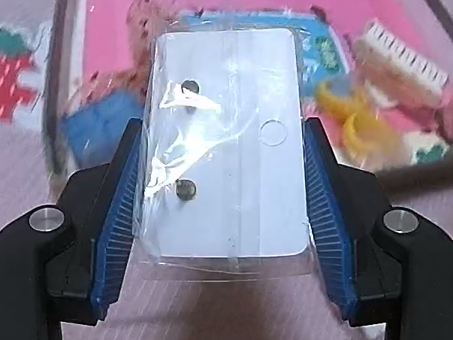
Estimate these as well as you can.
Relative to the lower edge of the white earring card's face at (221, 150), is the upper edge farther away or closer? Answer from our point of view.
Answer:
farther away
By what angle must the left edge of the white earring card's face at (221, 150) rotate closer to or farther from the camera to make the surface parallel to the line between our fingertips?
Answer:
turn it 3° closer to the camera
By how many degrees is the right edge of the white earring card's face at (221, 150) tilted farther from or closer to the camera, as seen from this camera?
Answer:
2° closer
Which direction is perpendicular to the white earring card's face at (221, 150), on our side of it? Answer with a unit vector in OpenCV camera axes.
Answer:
x=-0.02, y=-0.36, z=-0.93
